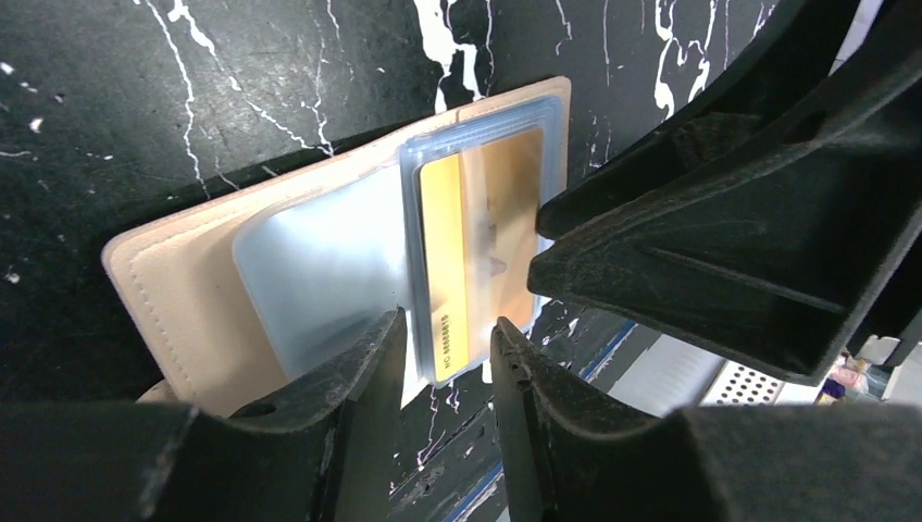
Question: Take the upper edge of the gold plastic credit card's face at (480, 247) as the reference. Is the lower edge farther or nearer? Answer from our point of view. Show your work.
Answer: Normal (right, down, forward): (0.62, 0.35, -0.70)
Result: farther

